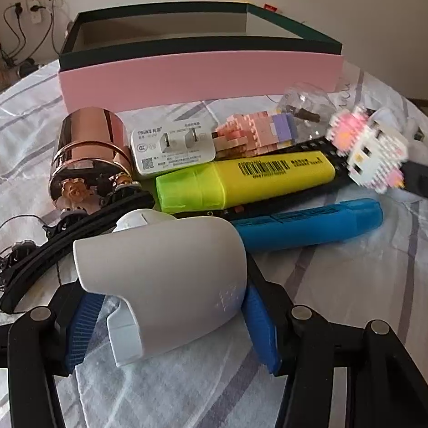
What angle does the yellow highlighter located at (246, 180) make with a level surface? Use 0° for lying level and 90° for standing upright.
3 deg.
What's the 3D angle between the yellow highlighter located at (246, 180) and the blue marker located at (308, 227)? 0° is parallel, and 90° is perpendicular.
8 deg.
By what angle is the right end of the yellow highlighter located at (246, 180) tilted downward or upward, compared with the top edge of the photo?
Up by 10 deg.
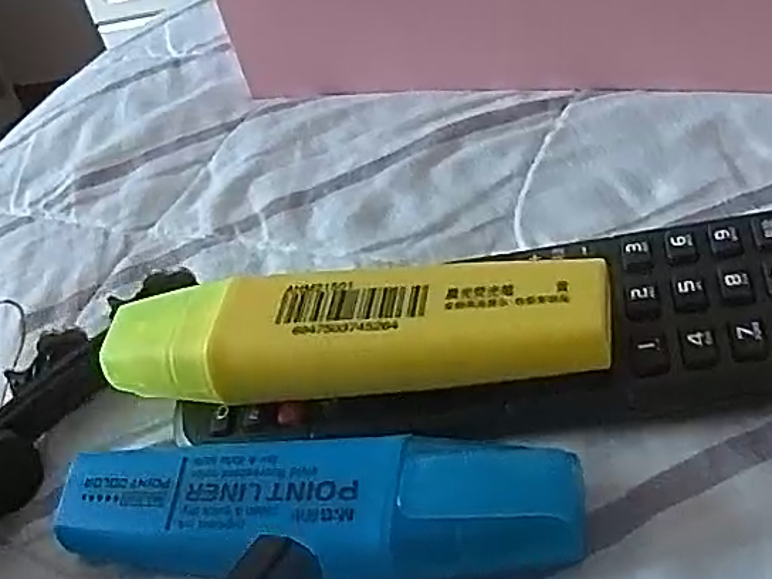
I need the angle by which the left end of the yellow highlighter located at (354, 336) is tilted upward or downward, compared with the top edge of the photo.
Down by 4 deg.
